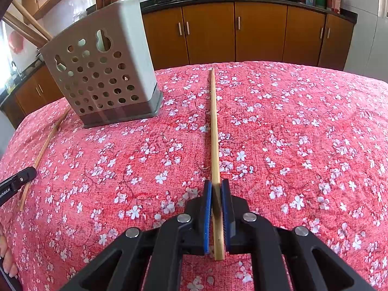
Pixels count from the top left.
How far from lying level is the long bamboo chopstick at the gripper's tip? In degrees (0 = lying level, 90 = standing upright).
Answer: 1°
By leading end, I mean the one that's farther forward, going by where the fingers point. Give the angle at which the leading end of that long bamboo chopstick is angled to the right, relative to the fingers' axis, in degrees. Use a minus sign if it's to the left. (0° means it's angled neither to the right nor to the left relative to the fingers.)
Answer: -2
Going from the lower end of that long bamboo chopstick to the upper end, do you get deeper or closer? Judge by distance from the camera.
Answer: deeper
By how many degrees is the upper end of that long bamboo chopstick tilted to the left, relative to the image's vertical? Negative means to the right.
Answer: 2
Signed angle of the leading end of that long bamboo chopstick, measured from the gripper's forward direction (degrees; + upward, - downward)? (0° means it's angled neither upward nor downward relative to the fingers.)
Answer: 36
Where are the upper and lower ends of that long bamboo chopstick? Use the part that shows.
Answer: (212, 68) and (219, 260)
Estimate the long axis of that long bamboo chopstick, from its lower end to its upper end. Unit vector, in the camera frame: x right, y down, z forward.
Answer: (0.05, -0.78, 0.62)
